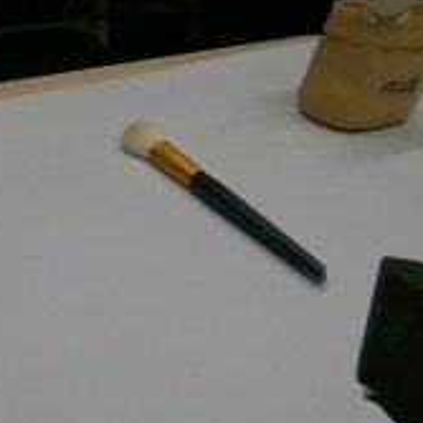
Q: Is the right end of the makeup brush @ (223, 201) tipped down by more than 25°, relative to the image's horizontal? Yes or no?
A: Yes
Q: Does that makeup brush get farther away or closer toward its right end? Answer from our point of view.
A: Closer
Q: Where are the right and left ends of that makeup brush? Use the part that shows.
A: (326, 278) and (127, 128)
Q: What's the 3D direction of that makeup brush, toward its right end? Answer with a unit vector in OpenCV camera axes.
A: (0.59, 0.49, -0.64)
